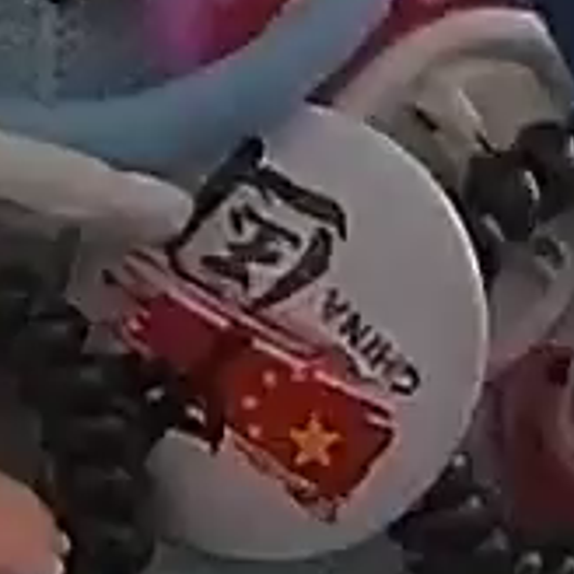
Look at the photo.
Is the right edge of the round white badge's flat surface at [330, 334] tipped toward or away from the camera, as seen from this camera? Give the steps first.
Normal (right, down, forward): x=-0.19, y=0.20, z=-0.96
Result: toward
